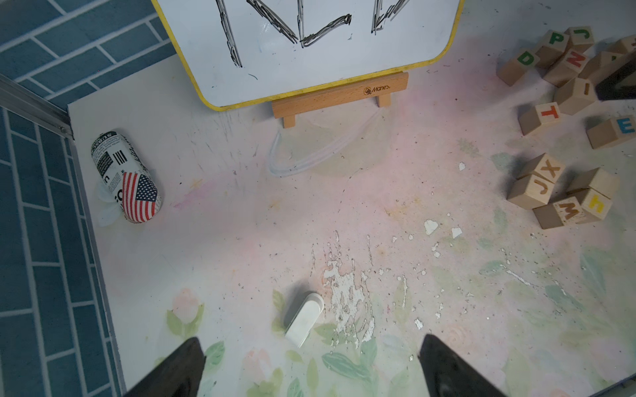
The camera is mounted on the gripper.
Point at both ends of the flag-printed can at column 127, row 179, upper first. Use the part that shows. column 104, row 132 and column 148, row 220
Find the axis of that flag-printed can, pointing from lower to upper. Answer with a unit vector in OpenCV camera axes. [-0.58, -0.78, 0.22]
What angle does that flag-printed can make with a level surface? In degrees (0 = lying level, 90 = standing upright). 1 degree
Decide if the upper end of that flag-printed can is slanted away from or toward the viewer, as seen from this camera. away
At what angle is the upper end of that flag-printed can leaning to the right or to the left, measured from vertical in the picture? 27 degrees left
